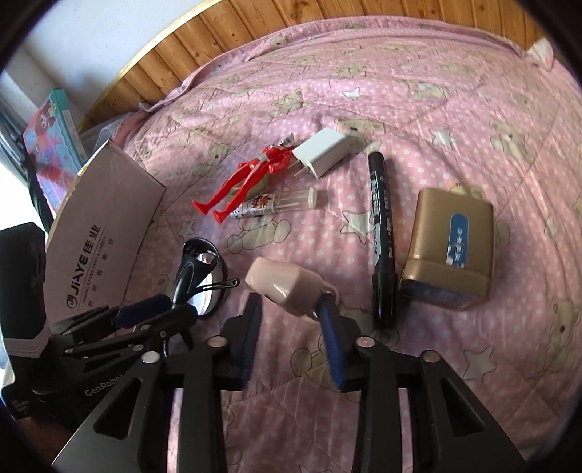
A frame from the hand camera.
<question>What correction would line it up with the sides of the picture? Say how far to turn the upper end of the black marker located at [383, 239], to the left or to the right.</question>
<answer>Turn it right by 3°.</answer>
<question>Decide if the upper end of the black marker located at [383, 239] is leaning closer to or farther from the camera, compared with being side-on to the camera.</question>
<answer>Farther.</answer>
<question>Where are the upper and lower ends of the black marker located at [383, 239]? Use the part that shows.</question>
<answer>[373, 151] and [383, 328]</answer>
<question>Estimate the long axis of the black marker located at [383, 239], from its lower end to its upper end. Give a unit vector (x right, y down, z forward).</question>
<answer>[0.11, -0.91, 0.41]</answer>
